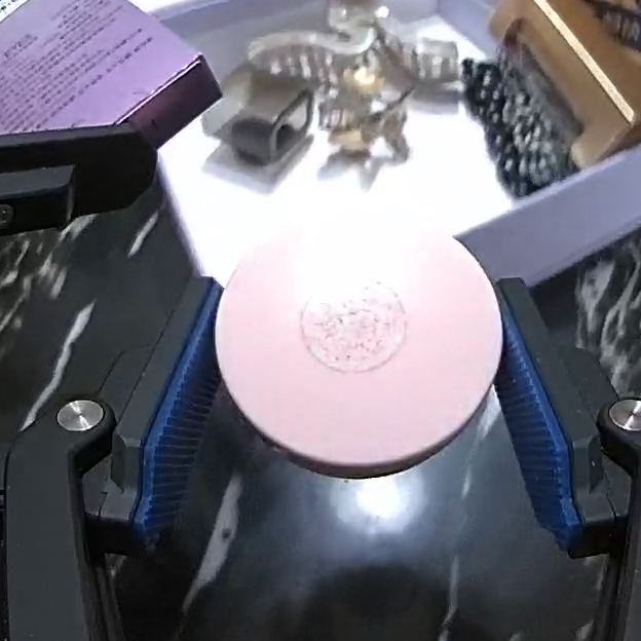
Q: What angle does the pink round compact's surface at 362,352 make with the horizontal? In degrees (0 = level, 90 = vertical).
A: 11°
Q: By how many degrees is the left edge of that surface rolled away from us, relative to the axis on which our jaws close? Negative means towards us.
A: 2
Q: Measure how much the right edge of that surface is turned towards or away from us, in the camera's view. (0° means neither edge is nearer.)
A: 1° towards
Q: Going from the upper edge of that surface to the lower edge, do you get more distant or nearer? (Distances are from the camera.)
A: nearer
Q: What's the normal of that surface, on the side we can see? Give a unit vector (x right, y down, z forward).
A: x=-0.08, y=-0.36, z=-0.93
